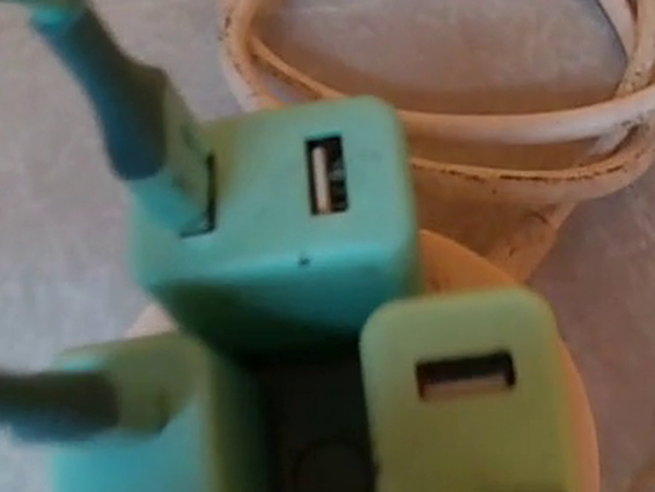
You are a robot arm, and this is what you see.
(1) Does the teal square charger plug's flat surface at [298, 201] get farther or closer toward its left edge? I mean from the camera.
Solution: Farther.
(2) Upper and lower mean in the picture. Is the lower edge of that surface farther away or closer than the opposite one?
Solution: Closer.
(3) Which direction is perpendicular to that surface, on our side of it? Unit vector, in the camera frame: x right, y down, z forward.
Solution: (-0.12, -0.32, -0.94)
